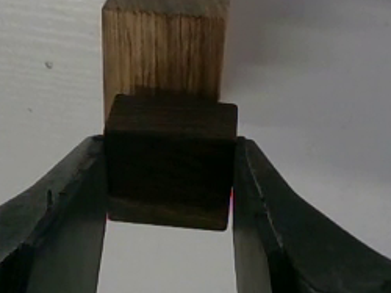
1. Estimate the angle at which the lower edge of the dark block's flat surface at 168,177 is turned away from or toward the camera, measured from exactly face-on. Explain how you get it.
Normal (right, down, forward): x=-0.03, y=0.55, z=-0.83
Result: 37° away.
